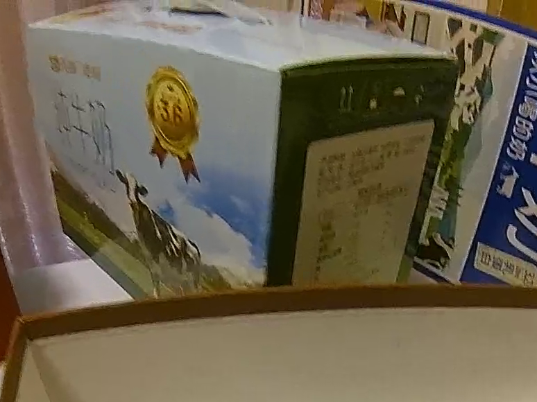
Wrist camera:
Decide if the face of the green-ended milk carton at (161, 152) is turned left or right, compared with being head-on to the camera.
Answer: Left.
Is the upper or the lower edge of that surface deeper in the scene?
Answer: The lower edge.
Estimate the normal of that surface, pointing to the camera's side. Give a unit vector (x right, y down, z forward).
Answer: x=-0.75, y=0.27, z=-0.61
